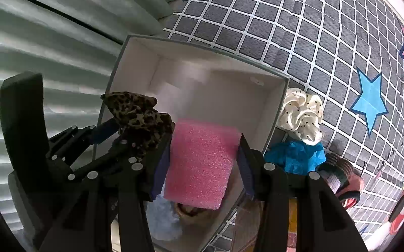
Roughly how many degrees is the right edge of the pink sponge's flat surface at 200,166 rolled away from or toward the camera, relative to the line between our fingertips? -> toward the camera by 1°
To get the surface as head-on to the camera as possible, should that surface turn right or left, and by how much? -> turn it right by 2°
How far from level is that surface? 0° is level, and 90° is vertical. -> 13°
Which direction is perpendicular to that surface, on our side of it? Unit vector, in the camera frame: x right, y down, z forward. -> [-0.03, 0.05, -1.00]
